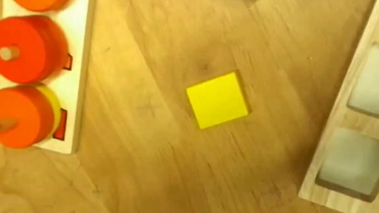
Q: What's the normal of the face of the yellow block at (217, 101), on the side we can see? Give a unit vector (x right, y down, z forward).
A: (-0.17, 0.17, -0.97)
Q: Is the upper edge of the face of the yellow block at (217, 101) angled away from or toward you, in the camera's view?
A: Toward.
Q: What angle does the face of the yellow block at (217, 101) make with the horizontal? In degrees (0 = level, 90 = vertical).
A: 1°.
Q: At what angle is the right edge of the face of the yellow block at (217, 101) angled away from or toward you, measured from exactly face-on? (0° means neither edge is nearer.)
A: 7° toward.
